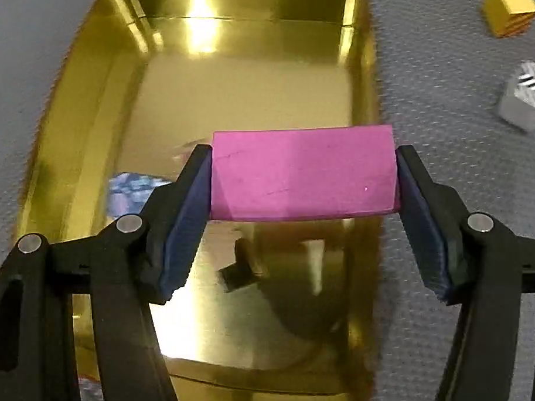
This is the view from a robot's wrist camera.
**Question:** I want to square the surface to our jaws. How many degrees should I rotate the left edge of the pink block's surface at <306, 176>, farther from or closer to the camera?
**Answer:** 0 degrees

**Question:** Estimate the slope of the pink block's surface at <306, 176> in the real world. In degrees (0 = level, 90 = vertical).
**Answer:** 8 degrees

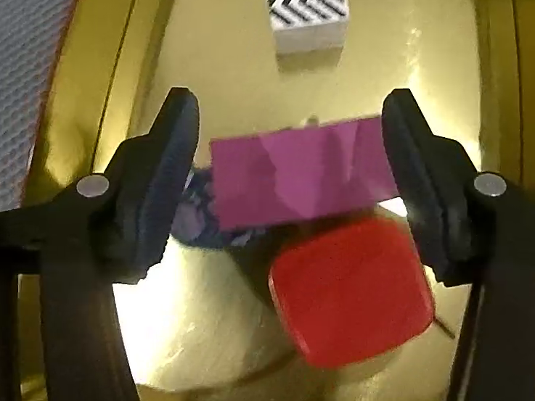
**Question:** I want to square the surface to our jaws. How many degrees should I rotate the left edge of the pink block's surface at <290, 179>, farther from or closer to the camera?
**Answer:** turn it 4 degrees closer to the camera

